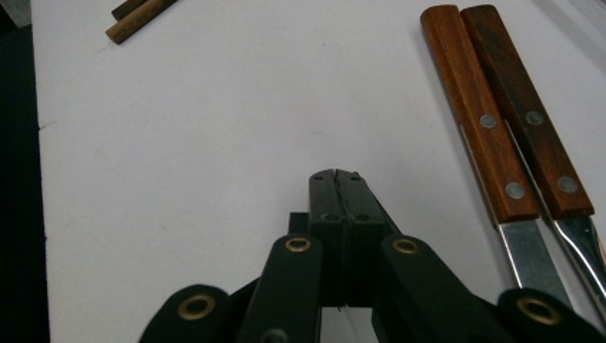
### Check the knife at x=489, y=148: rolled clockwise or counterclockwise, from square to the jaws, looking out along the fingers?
Counterclockwise

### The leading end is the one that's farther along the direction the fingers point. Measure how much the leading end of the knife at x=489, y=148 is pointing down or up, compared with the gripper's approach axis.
51 degrees up

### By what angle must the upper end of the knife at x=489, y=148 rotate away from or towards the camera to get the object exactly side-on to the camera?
Turn it 21 degrees towards the camera

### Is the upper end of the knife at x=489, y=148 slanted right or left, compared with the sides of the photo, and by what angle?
21 degrees left

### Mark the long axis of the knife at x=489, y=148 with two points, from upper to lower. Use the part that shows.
x=433, y=6 and x=550, y=307

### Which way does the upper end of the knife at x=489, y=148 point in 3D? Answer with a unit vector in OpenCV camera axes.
[-0.13, -0.92, 0.36]

